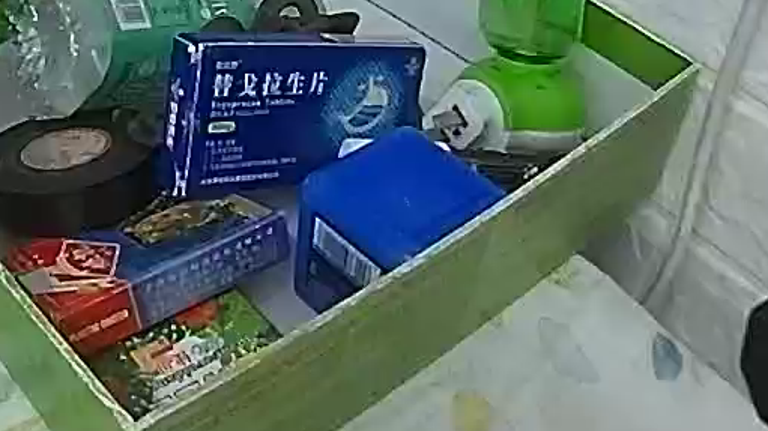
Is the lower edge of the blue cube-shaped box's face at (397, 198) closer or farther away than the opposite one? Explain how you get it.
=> Normal (right, down, forward): (0.10, -0.70, -0.71)
Result: Closer.
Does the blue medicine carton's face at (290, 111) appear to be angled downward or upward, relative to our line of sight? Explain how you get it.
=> Normal (right, down, forward): (0.64, 0.39, -0.66)
Result: Downward.
